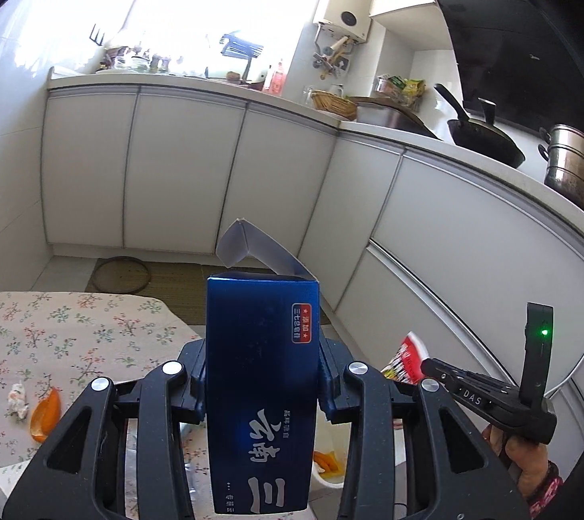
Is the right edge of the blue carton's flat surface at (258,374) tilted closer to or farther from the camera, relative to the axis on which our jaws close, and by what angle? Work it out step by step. Normal (right, down, forward): x=0.21, y=-0.18, z=-0.96
Line between the fingertips: x=0.99, y=0.01, z=0.11
Result: farther by 6 degrees
